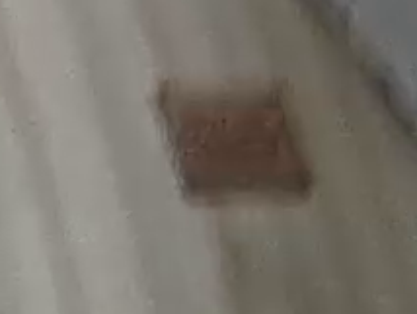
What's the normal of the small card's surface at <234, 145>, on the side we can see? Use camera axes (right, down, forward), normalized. x=0.54, y=-0.47, z=-0.70
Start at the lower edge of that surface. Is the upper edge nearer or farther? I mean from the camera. Farther.
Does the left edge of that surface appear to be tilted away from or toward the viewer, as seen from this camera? Toward.
